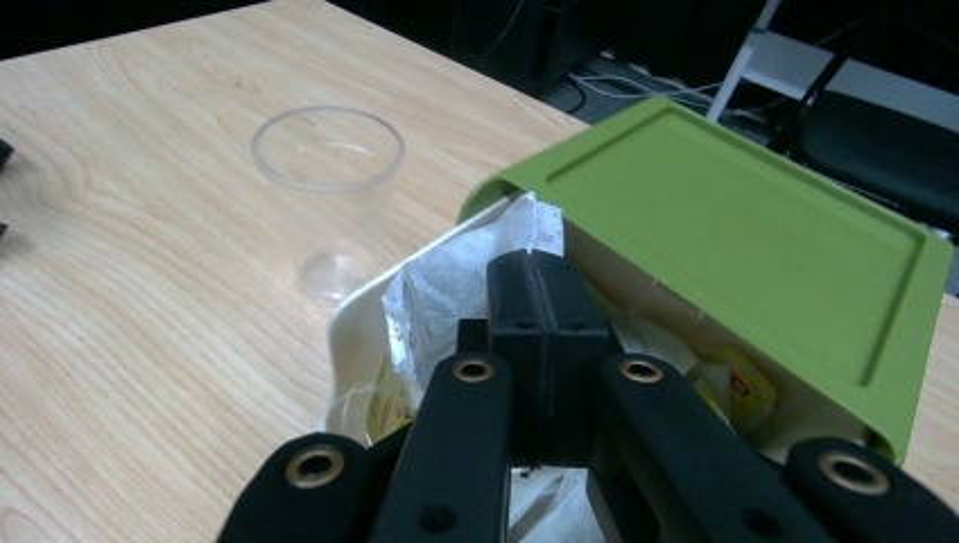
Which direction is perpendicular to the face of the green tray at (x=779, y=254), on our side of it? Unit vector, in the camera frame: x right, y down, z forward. [0.17, -0.70, -0.70]
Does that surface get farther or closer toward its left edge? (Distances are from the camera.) Closer
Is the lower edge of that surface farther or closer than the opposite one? Closer
